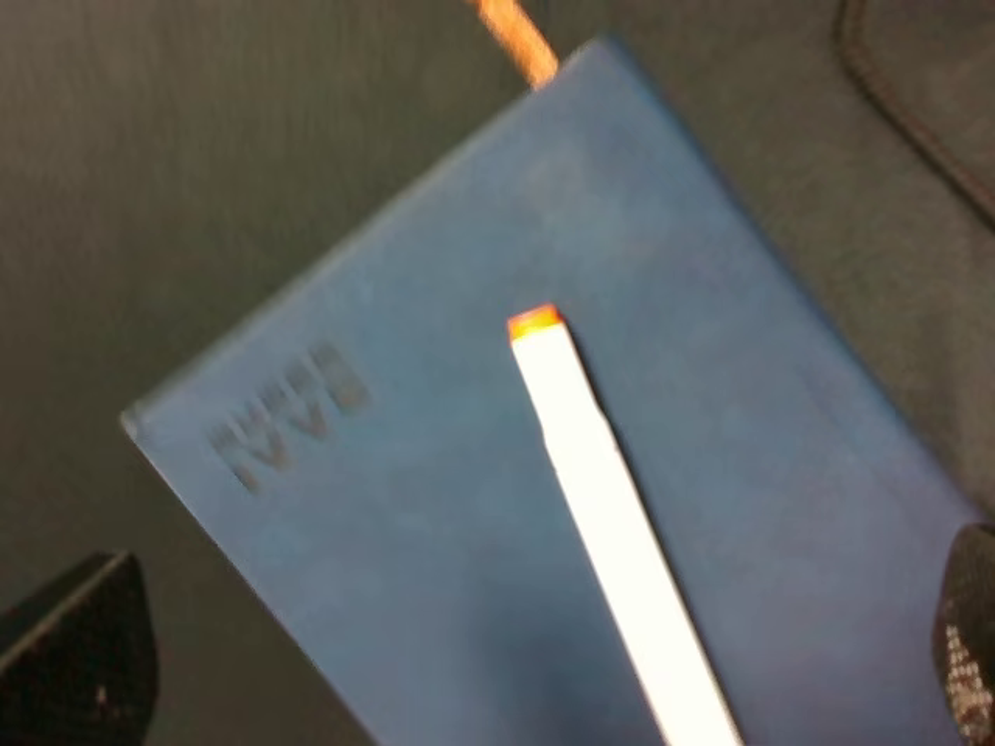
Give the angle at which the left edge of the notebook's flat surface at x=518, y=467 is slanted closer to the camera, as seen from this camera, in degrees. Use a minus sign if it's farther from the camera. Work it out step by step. Normal (right, down, forward): [-0.06, 0.07, -1.00]
Result: -2
